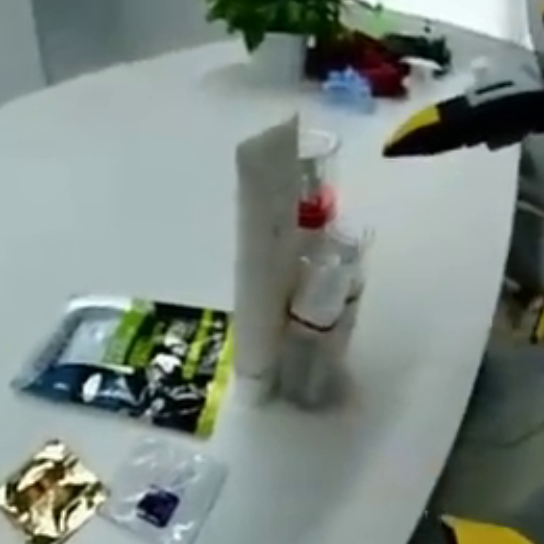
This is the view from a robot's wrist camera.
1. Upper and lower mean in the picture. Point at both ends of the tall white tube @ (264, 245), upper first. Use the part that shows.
(270, 113) and (252, 378)
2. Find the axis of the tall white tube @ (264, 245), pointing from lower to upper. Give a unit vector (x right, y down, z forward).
x=0.08, y=-0.81, z=-0.58
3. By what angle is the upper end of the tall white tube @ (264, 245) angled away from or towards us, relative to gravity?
2° away from us
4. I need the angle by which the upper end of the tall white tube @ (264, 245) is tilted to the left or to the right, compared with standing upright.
1° to the right
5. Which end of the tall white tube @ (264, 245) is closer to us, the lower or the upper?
the upper end
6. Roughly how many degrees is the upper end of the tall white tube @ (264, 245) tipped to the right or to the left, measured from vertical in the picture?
4° to the right
